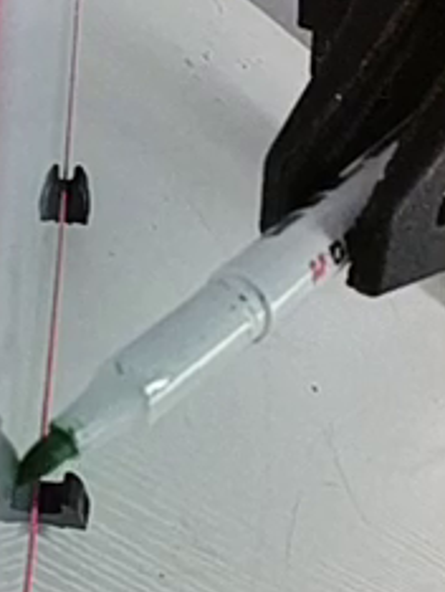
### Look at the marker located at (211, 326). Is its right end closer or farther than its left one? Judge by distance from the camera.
Farther

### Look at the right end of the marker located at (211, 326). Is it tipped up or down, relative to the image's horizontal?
Up

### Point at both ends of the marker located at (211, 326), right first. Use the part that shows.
(400, 164) and (16, 480)

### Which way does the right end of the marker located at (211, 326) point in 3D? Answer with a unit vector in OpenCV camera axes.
[0.62, -0.50, 0.61]

